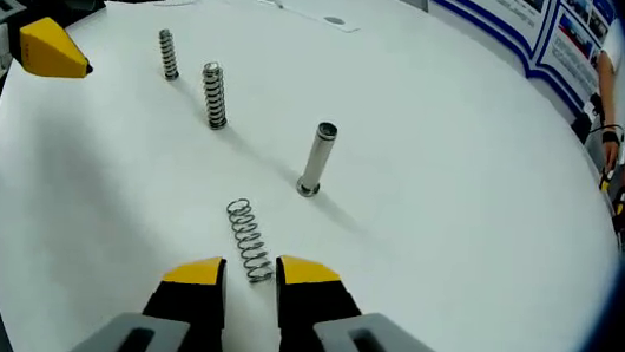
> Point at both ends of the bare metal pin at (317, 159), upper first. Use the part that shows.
(329, 122) and (304, 196)
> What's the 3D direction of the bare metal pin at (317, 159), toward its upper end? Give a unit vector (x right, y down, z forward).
x=0.20, y=-0.57, z=-0.80
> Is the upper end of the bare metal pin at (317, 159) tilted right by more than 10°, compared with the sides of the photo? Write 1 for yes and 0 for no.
1
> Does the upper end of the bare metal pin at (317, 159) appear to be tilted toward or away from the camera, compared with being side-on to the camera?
Toward the camera
